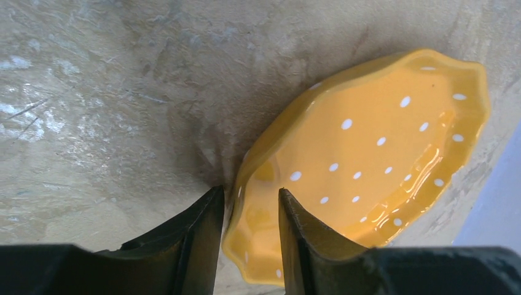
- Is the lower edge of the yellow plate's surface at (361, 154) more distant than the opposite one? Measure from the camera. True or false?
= true
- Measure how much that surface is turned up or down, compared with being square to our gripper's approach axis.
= up by 10 degrees
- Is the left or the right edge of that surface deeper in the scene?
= the right edge
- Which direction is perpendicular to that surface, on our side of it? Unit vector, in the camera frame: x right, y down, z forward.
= [0.37, 0.57, -0.73]
